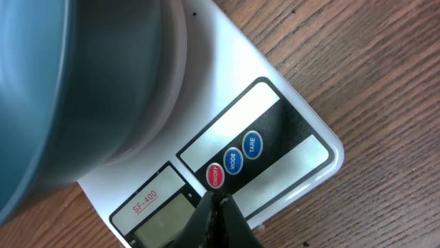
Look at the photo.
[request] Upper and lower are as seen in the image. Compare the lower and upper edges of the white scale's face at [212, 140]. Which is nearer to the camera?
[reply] upper
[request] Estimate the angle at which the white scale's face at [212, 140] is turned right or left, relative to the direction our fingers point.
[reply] 16 degrees left
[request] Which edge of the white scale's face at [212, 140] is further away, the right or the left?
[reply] left
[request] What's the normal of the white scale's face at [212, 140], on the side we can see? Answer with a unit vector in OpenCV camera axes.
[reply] (-0.27, 0.13, -0.95)
